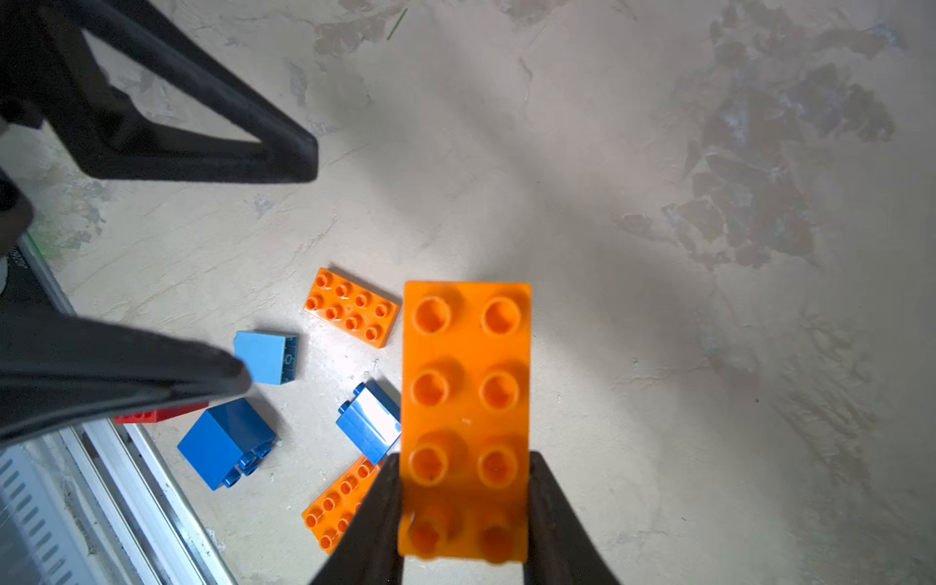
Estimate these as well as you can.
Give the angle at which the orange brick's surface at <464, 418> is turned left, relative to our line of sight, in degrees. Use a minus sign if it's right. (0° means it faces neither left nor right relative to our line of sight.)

2

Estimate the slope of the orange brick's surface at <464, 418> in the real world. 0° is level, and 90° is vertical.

6°.

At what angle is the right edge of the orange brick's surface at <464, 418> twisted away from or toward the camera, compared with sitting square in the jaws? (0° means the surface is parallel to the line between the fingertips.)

2° toward.

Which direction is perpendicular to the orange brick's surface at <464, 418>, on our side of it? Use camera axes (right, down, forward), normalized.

x=-0.02, y=-0.11, z=-0.99

